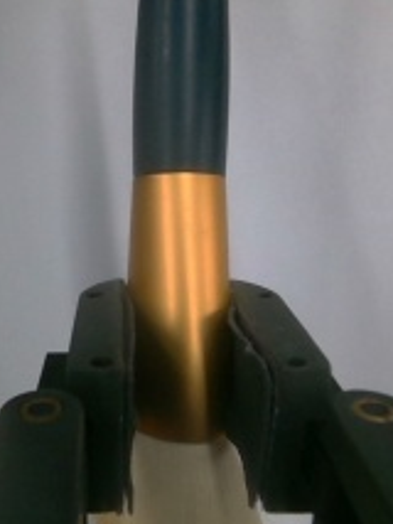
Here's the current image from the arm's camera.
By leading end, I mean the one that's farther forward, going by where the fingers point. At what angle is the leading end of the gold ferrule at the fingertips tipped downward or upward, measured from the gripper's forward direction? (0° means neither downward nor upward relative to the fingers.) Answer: Up by 73 degrees
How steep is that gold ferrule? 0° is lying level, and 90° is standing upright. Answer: 15 degrees
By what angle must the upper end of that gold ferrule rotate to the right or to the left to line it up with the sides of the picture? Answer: Turn it right by 1 degree
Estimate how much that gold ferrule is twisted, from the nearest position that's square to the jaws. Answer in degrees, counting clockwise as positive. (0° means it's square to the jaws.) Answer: -1
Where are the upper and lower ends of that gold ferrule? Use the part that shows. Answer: (178, 174) and (180, 441)
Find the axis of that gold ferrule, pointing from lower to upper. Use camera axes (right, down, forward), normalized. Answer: x=-0.01, y=-1.00, z=0.04
